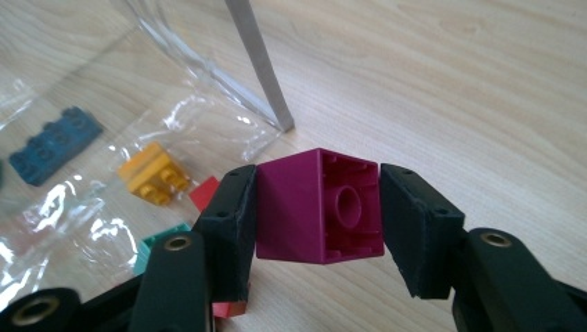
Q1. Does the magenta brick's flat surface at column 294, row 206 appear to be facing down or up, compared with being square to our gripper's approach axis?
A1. Up

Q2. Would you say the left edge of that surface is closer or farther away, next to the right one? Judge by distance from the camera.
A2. Farther away

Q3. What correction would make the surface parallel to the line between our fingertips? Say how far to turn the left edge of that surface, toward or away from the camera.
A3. Turn it 38° toward the camera

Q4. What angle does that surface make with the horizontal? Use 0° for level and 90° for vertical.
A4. 34°

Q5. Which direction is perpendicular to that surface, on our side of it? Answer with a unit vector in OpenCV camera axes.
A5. x=-0.61, y=-0.10, z=-0.78

